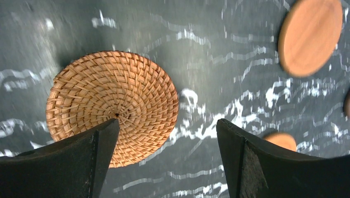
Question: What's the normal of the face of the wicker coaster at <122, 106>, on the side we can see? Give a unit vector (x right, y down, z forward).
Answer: [0.25, 0.26, -0.93]

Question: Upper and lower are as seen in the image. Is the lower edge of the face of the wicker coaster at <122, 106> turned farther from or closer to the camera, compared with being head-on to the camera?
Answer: Farther from the camera

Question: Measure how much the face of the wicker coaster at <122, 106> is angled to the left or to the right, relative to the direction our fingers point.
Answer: 17 degrees to the right

